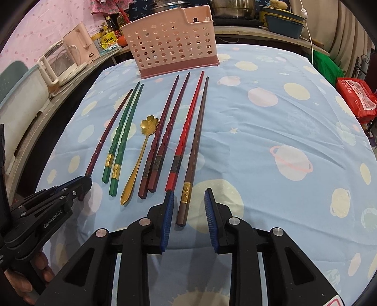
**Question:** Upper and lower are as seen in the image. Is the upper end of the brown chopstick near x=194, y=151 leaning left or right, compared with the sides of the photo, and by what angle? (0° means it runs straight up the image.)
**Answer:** 10 degrees right.

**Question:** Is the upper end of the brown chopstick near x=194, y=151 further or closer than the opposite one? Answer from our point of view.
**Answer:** Further.

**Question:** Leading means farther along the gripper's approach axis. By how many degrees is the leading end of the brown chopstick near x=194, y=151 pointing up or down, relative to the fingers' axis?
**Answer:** 44 degrees up.

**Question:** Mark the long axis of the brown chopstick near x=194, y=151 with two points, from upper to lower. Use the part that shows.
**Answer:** x=207, y=76 and x=180, y=226

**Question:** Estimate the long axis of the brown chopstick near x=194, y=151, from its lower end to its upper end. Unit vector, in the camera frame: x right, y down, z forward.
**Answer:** (0.17, -0.82, 0.54)

